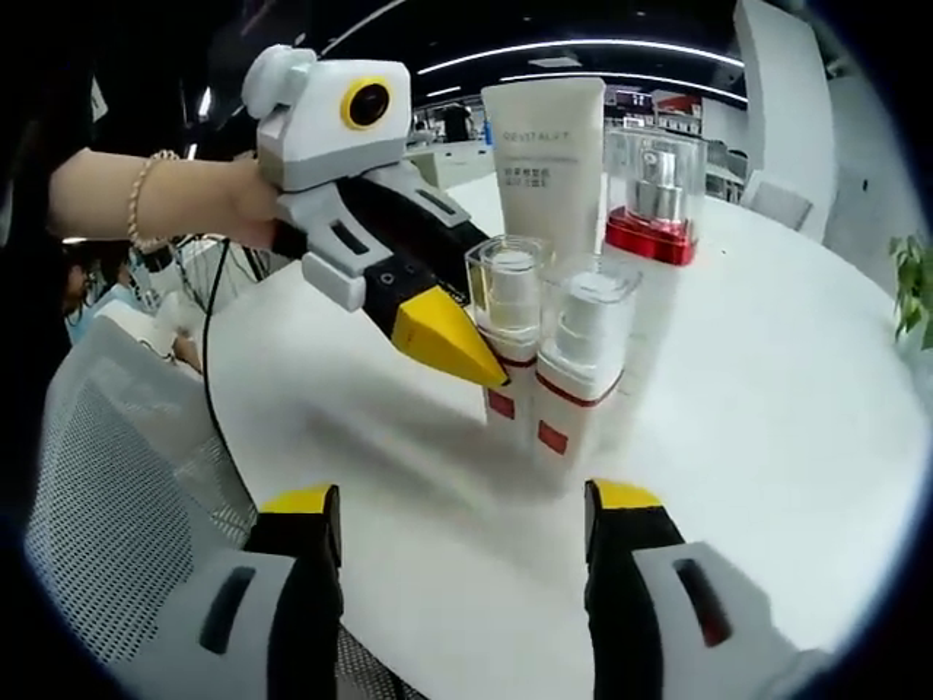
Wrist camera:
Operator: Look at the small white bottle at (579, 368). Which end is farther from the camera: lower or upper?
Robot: lower
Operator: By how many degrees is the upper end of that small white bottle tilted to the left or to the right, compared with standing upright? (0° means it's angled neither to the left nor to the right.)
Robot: 2° right
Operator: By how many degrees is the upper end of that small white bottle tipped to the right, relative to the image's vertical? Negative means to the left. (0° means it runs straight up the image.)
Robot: 11
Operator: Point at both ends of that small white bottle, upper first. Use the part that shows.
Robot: (596, 256) and (552, 477)
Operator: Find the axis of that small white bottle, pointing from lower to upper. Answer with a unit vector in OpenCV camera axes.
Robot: [-0.05, -0.84, -0.55]
